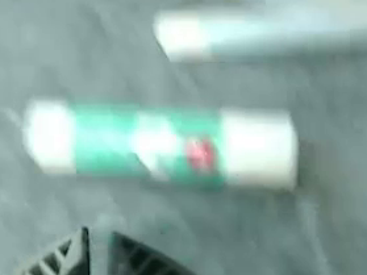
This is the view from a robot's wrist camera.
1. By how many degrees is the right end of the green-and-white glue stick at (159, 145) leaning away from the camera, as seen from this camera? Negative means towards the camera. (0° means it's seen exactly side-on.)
-7
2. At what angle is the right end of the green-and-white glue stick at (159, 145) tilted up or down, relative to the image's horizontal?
4 deg down
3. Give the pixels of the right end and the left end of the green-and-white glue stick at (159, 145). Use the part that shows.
(297, 156) and (24, 135)
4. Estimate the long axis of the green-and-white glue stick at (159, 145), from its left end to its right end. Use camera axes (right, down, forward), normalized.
[0.99, 0.07, -0.07]
